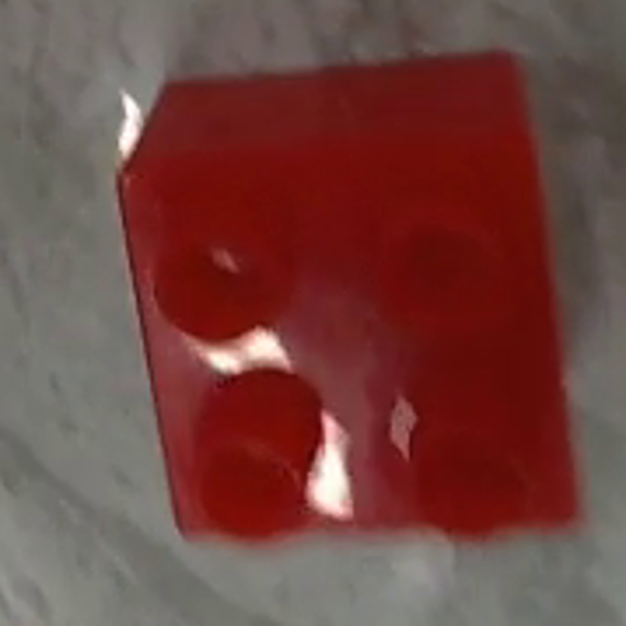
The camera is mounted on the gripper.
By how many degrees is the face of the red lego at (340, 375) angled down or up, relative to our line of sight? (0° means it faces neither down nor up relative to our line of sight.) 28 deg down
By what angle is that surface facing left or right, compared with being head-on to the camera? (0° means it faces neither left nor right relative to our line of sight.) 5 deg left
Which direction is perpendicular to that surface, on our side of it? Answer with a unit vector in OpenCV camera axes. x=-0.09, y=0.43, z=-0.90
